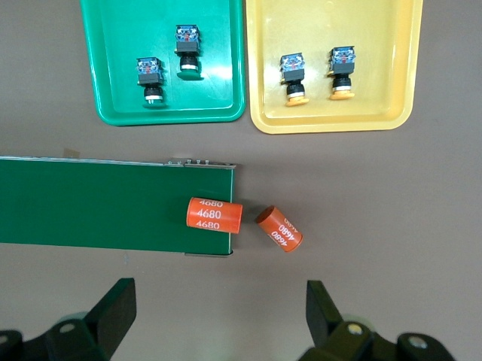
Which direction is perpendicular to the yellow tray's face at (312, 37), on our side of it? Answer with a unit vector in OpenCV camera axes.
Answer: (-0.03, 0.24, -0.97)
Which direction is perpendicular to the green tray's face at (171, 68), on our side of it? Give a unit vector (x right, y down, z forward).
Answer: (-0.03, 0.23, -0.97)
